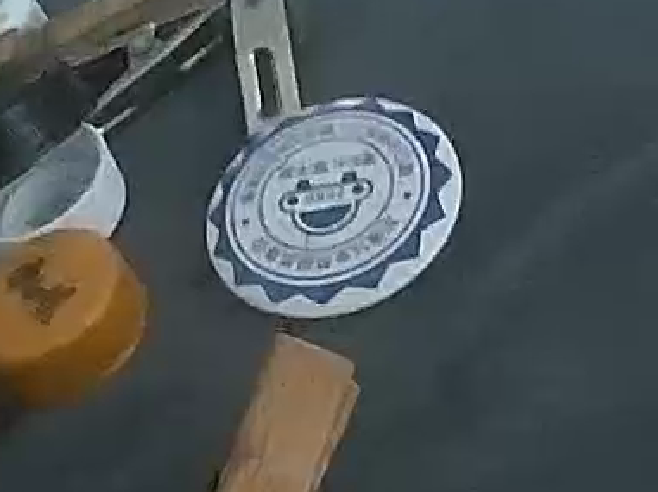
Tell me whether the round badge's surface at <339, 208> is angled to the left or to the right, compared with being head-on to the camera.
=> to the left
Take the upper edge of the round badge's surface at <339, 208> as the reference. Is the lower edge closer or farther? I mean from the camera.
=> closer
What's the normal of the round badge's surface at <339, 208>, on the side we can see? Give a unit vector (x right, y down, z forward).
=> [-0.29, -0.58, -0.76]
